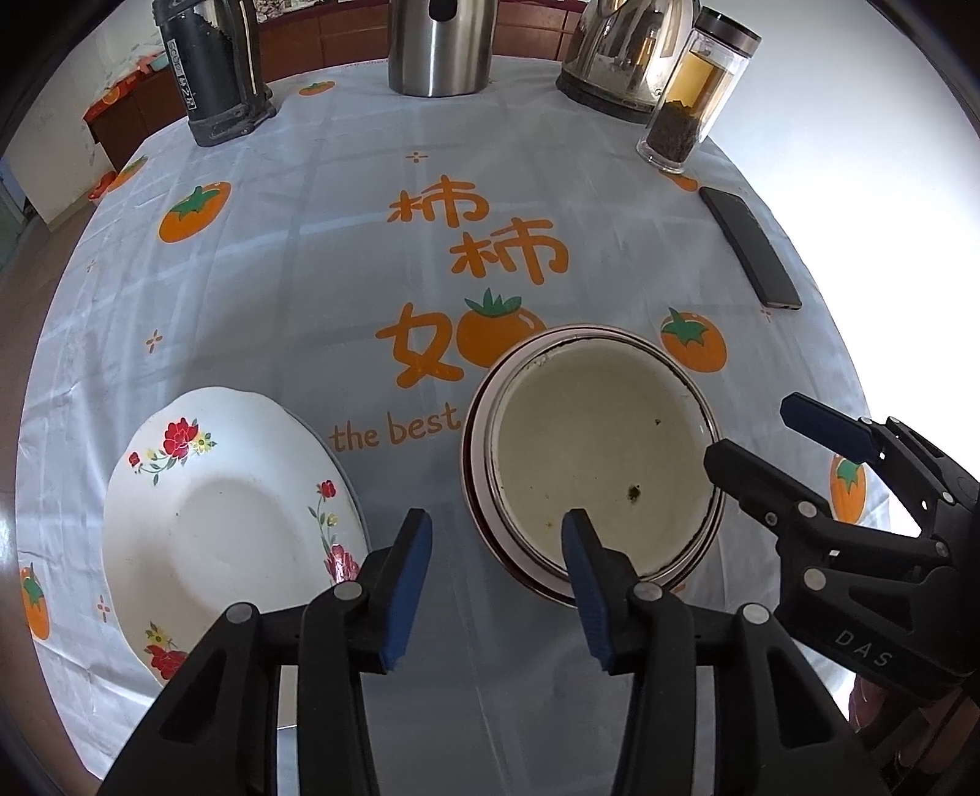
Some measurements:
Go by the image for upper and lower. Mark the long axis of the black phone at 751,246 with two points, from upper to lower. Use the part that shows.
709,182 and 787,314

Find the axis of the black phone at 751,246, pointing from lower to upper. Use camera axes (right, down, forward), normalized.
[-0.18, -0.93, 0.31]

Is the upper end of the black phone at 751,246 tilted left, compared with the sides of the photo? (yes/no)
yes

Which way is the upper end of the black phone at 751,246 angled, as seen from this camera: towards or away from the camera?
away

